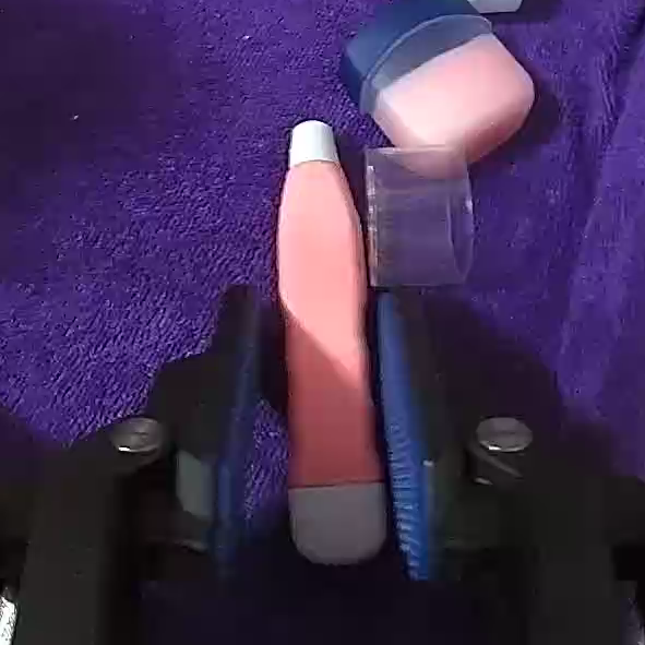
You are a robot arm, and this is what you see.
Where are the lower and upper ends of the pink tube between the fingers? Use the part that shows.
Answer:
(x=341, y=565) and (x=311, y=123)
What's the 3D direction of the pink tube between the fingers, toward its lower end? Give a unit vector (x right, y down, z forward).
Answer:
(0.06, 0.94, -0.34)
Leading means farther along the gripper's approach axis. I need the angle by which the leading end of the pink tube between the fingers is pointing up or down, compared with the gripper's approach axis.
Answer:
39 degrees up
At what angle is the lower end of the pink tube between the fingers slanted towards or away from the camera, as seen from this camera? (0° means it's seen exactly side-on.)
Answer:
20 degrees towards
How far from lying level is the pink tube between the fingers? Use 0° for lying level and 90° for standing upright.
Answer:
3 degrees
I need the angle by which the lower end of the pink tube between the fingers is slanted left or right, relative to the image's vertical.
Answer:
4 degrees right
